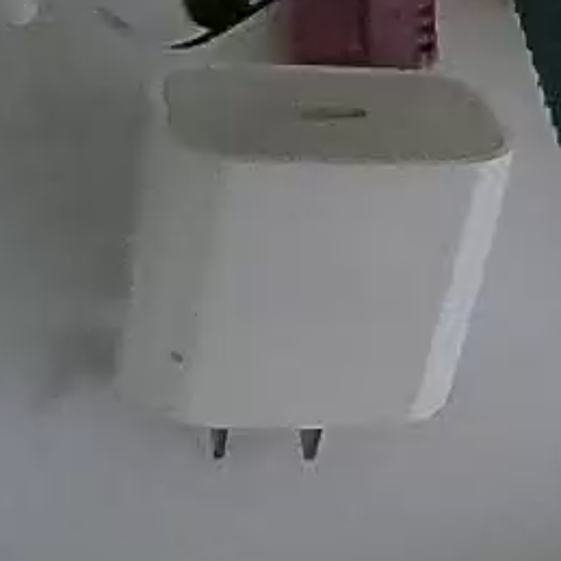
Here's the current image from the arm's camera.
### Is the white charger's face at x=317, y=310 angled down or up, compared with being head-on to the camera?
down

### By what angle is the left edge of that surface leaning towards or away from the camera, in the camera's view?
towards by 14°

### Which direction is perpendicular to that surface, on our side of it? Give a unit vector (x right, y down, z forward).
x=0.19, y=0.43, z=-0.88

